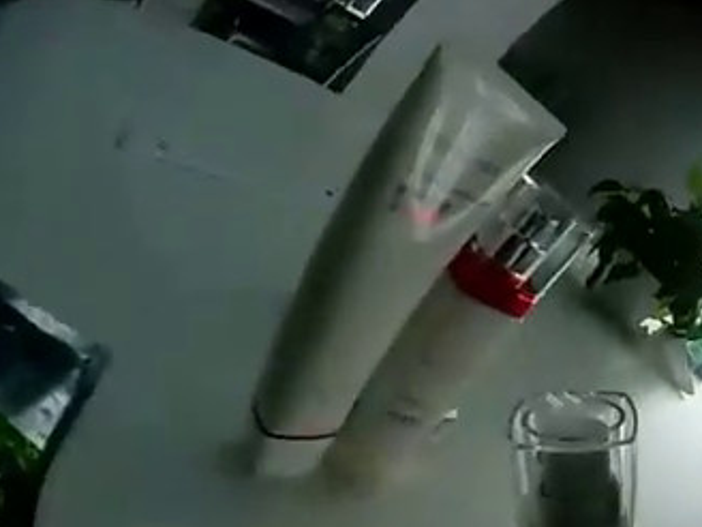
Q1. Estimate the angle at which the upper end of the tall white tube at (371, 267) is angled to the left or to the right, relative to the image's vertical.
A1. 32° right.

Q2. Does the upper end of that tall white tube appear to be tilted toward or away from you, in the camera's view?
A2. Toward.

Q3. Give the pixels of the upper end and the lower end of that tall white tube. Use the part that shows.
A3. (513, 79) and (266, 476)

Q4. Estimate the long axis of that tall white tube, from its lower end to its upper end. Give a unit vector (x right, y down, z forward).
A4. x=0.47, y=-0.79, z=-0.39

